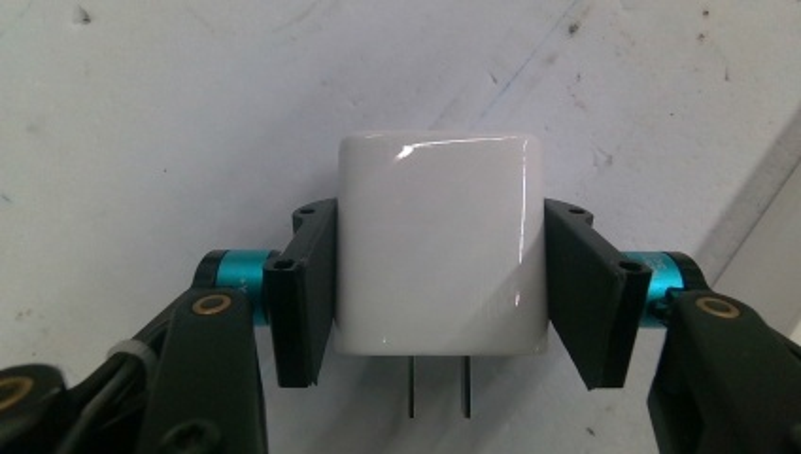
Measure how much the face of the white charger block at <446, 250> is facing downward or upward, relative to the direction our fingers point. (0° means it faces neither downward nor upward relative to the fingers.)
Up by 22°
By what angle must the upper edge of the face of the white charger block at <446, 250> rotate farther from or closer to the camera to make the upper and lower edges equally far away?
Turn it closer to the camera by 1°
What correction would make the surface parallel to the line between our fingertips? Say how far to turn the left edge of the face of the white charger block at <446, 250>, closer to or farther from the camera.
Turn it closer to the camera by 1°
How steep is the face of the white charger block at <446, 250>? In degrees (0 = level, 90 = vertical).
6°
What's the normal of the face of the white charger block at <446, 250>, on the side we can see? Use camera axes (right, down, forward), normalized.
(-0.02, -0.08, -1.00)
